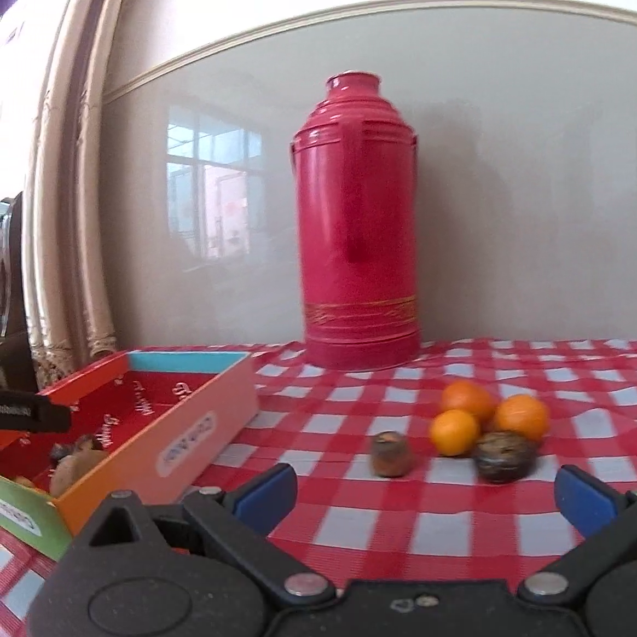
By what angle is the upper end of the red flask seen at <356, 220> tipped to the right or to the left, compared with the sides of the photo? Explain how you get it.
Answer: Ends: upper <353, 72>; lower <365, 370>
Result: Left by 2 degrees
